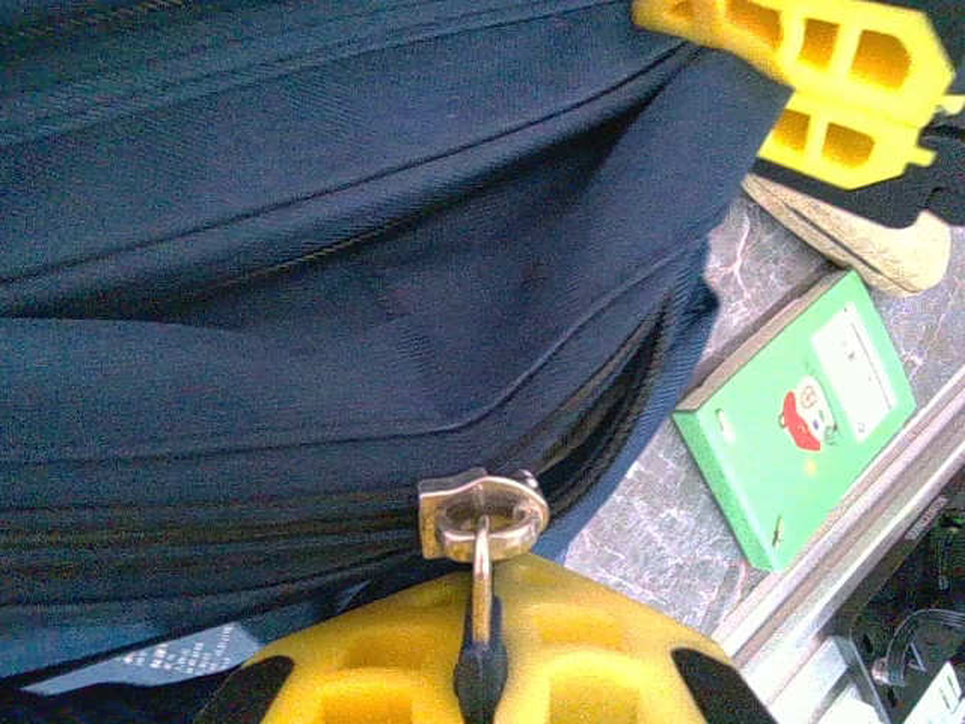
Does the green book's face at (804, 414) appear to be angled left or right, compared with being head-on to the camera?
right
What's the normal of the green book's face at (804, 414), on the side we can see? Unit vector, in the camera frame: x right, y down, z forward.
(0.42, -0.10, -0.90)
